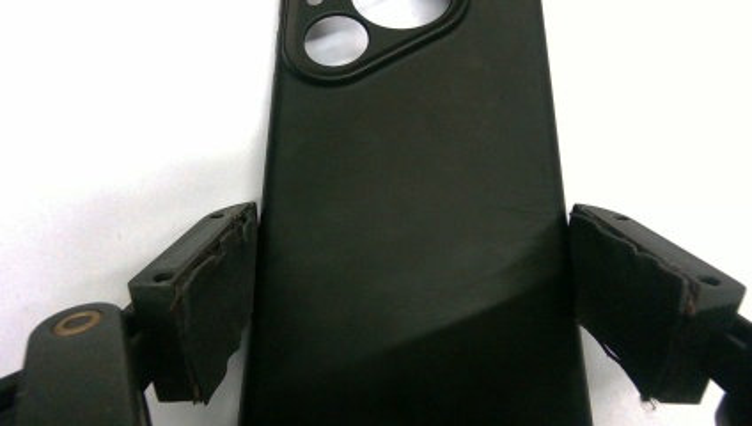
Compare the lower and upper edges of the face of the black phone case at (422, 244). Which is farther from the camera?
Upper

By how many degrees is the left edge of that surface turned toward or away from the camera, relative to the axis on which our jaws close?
2° away

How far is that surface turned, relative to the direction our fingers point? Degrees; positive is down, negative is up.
-30

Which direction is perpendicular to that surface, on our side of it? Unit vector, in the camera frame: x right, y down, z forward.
x=-0.03, y=-0.22, z=-0.97

